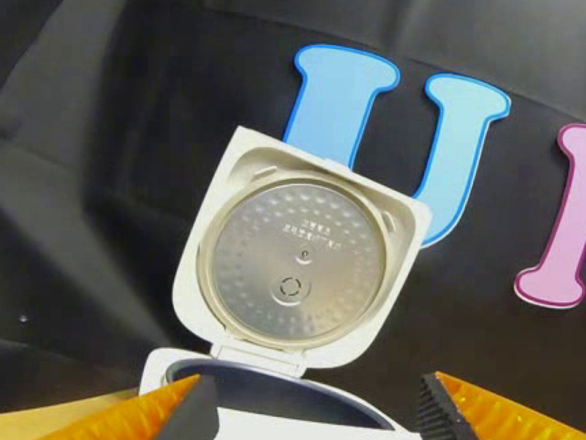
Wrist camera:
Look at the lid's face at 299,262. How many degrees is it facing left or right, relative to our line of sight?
11 degrees right
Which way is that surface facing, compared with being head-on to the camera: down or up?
Down
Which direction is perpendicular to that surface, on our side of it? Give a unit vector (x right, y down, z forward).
x=0.16, y=0.17, z=-0.97
